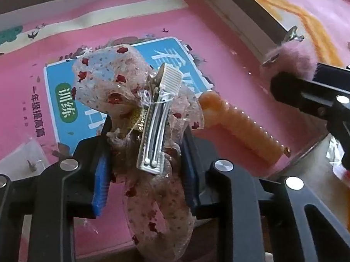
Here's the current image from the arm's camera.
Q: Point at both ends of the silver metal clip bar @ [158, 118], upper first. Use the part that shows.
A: [171, 64] and [144, 172]
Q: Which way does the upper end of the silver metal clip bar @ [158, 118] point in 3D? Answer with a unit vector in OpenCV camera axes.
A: (0.19, -0.91, 0.36)
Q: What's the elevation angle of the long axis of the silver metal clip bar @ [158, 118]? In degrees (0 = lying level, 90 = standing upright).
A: 6 degrees
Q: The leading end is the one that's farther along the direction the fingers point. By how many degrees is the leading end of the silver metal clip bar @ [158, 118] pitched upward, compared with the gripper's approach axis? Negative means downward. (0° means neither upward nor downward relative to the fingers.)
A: 38
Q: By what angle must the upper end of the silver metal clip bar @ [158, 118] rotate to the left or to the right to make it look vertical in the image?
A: Turn it 14 degrees left
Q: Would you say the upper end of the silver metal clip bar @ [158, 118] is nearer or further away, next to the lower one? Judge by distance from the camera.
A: Further away
